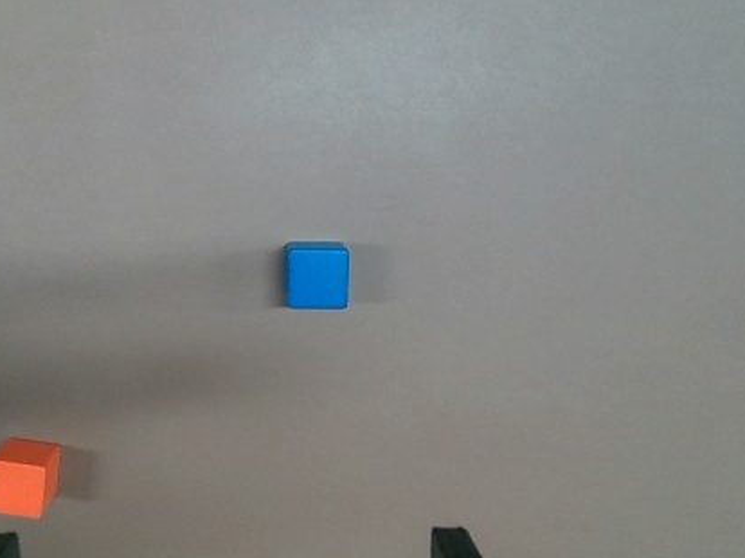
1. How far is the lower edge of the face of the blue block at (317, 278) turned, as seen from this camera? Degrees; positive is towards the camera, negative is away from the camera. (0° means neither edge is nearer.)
-7
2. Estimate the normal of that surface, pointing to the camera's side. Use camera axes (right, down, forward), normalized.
(0.05, 0.13, -0.99)
